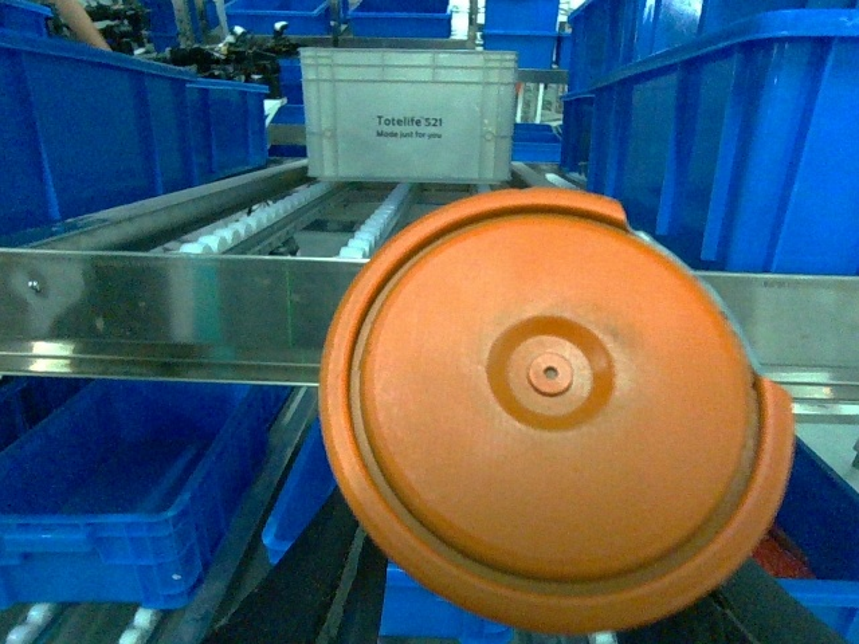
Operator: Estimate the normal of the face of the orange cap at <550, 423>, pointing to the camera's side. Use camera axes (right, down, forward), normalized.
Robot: [0.00, -0.06, -1.00]
